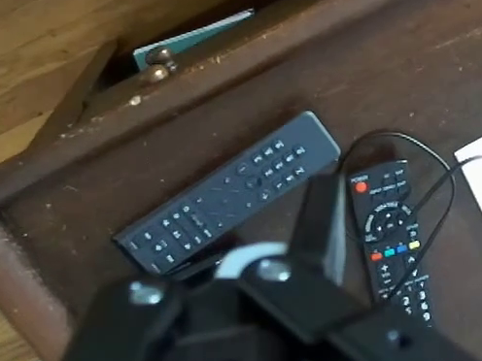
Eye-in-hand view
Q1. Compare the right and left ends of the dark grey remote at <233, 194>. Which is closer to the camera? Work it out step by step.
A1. Ends: right <326, 128>; left <131, 266>
Axis, left to right (right, down, forward): x=0.79, y=-0.57, z=-0.23
Result: the right end

